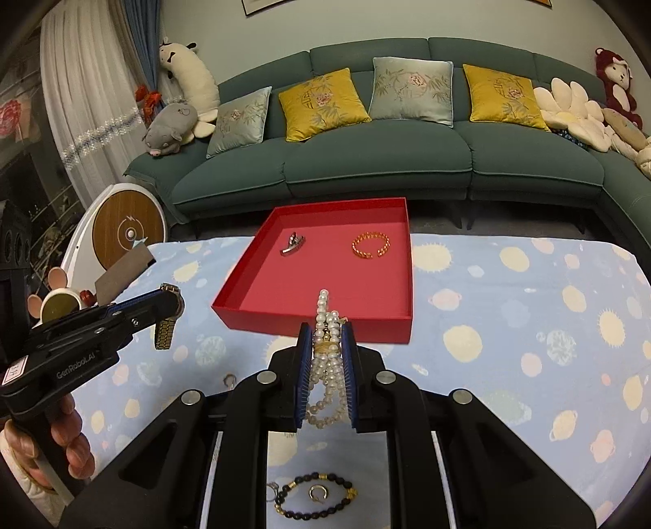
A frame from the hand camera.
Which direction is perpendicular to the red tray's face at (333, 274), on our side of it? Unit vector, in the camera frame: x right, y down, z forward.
[-0.21, -0.72, -0.66]
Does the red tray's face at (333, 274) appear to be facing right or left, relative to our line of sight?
Left.
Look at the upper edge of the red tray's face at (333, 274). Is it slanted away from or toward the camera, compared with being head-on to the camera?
Away.
